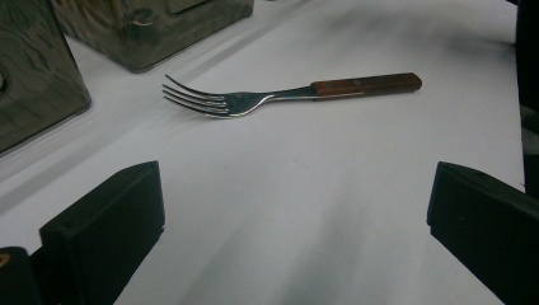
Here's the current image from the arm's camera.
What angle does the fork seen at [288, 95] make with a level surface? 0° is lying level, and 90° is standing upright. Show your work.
Ends: left [166, 111]; right [421, 80]
Axis, right to left (right, down, forward): (-0.96, 0.16, -0.24)
Up: (0.13, -0.64, -0.76)
Result: 3°
